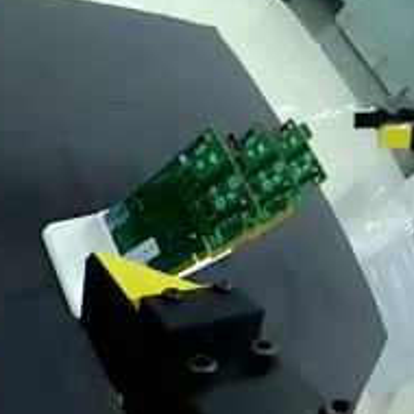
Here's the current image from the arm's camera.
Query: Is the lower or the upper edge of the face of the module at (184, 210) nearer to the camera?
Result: the upper edge
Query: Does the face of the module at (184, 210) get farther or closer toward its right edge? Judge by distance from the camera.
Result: closer
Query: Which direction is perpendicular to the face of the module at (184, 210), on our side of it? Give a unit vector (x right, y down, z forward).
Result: [-0.49, 0.17, -0.85]
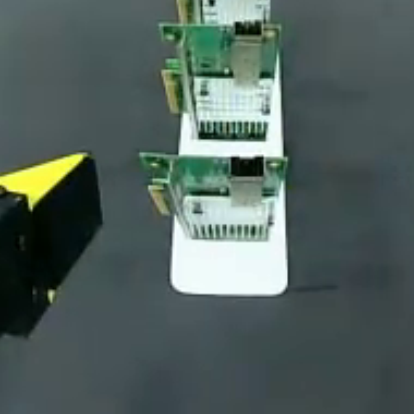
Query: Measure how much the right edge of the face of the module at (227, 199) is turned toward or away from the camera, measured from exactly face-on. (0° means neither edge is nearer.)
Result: toward the camera by 2°
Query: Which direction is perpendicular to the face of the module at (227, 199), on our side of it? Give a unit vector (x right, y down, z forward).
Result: [-0.04, 0.93, -0.37]
